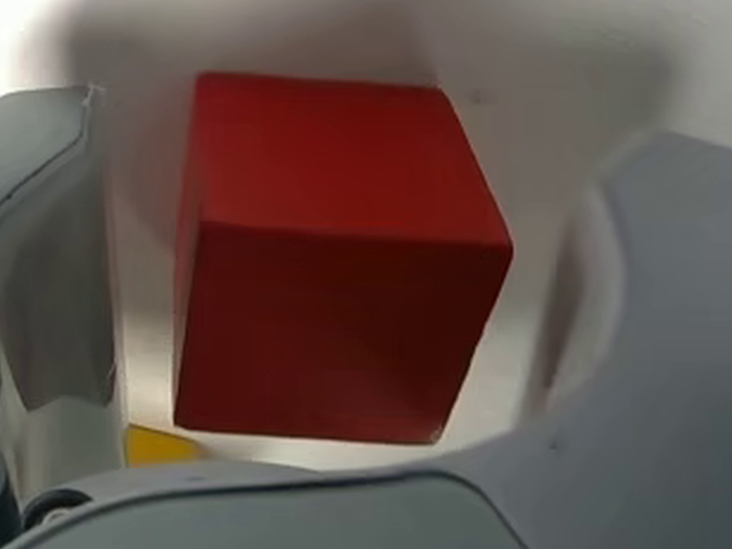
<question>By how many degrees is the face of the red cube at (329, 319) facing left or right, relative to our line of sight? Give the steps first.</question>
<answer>Normal (right, down, forward): (0.20, 0.54, -0.82)
Result: Right by 11 degrees</answer>
